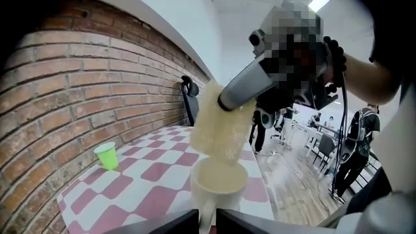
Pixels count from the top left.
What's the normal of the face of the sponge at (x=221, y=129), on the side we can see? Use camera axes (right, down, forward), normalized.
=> [-0.08, -0.11, -0.99]
